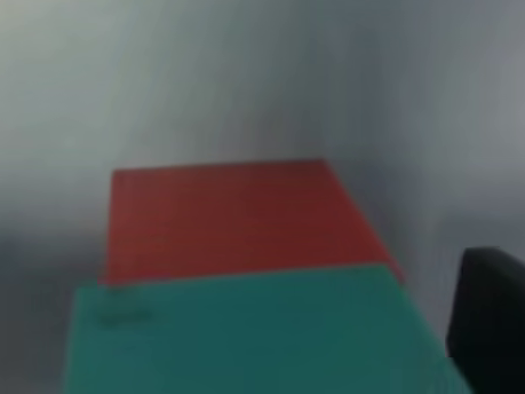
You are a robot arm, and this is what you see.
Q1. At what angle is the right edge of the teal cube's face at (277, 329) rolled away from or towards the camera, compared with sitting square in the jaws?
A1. 1° towards

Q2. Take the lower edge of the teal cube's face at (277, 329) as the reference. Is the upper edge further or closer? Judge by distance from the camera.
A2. Further

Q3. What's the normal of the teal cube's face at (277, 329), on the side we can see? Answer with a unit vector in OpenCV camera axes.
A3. [0.06, -0.89, -0.46]

